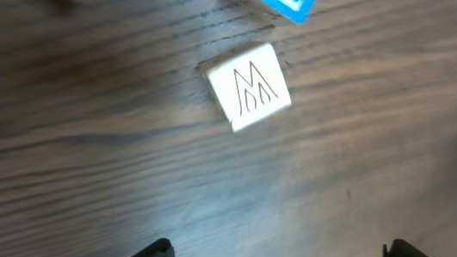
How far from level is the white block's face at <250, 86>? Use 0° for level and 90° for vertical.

1 degree.

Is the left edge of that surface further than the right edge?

No.

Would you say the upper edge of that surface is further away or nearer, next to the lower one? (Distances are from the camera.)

Nearer.

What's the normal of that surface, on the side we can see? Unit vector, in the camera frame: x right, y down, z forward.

x=0.19, y=0.27, z=-0.94

